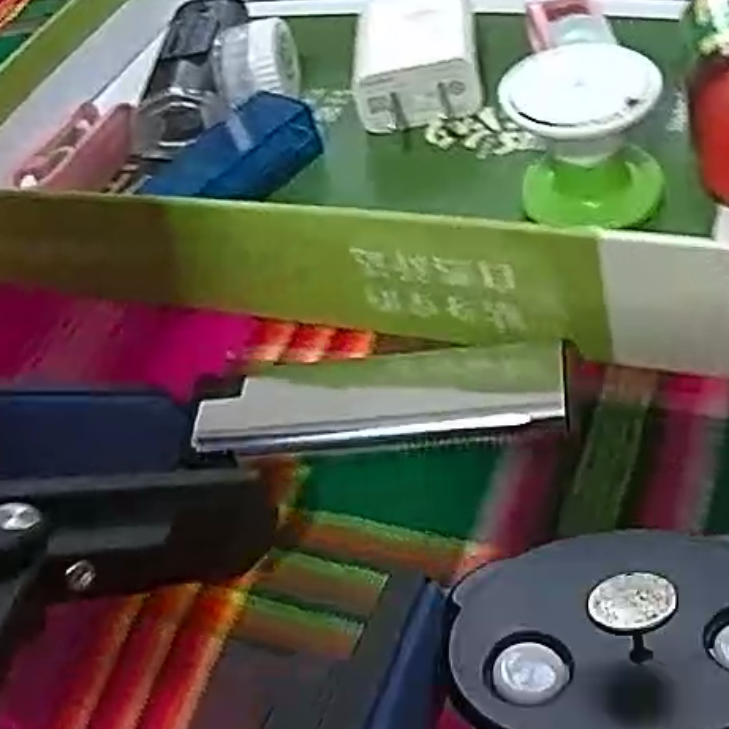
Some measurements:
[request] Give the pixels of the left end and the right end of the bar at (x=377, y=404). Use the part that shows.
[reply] (x=189, y=425) and (x=565, y=382)
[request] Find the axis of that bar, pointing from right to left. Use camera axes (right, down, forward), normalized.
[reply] x=-0.97, y=0.12, z=0.22
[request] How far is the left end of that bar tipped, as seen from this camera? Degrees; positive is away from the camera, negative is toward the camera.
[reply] 13
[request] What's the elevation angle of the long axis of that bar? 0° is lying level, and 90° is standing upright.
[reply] 2 degrees
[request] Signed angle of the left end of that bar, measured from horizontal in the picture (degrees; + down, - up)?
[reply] 7
